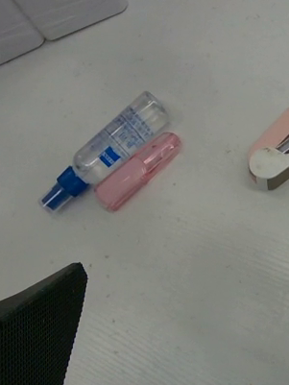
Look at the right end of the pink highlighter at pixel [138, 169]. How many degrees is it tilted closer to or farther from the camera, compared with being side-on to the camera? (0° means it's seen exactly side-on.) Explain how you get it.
Ends: right [177, 135]; left [100, 203]
Axis, left to right (right, down, forward): [0.75, -0.66, 0.04]
Result: 4° farther
